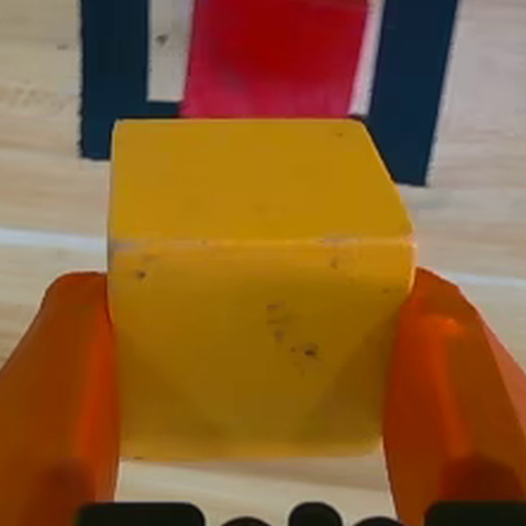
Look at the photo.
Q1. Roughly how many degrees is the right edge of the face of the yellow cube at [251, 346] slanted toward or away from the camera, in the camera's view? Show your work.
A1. Normal (right, down, forward): [0.07, 0.53, -0.84]
Result: away by 4 degrees

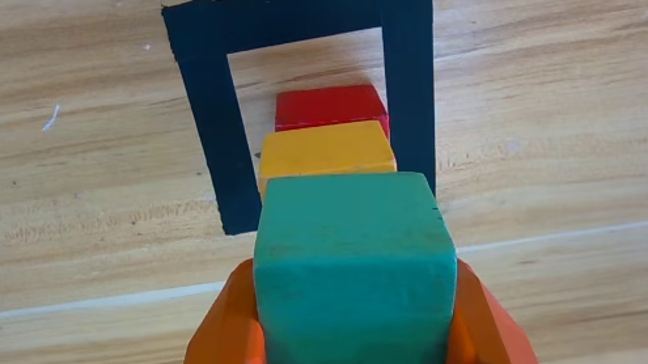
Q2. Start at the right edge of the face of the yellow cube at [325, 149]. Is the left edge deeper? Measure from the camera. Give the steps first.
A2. Normal (right, down, forward): [-0.12, -0.90, -0.43]
Result: yes

